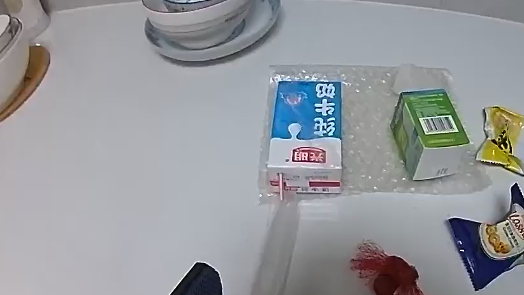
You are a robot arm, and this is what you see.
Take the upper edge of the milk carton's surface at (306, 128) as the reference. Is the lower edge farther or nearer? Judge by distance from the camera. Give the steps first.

Normal (right, down, forward): x=-0.14, y=-0.61, z=-0.78
Result: nearer

